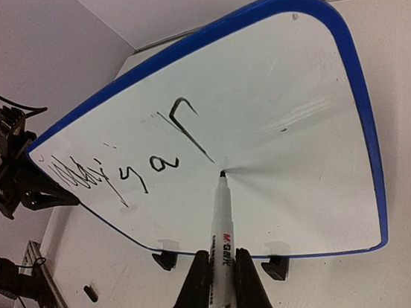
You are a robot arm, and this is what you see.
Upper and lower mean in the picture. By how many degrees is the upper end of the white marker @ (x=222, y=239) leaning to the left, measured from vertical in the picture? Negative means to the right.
-1
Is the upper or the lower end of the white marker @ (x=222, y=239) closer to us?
lower
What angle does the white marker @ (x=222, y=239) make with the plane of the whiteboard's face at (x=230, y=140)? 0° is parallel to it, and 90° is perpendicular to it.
63°
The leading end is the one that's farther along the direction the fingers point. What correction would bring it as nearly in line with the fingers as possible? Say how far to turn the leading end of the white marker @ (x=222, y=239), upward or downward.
turn it up by 5°
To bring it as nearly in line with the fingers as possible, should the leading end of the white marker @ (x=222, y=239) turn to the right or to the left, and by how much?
turn it left by 1°
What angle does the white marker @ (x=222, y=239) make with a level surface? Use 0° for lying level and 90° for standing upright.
28°
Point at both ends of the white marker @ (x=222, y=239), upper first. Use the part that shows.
(x=224, y=171) and (x=221, y=307)
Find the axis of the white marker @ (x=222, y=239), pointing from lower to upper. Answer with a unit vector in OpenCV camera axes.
[0.08, -0.45, 0.89]
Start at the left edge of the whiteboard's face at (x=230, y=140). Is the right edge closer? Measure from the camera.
yes
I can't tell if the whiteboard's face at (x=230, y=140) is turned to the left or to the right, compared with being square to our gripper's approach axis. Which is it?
left
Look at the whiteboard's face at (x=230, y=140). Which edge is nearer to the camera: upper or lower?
upper
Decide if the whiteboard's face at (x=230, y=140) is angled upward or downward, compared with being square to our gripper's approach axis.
down
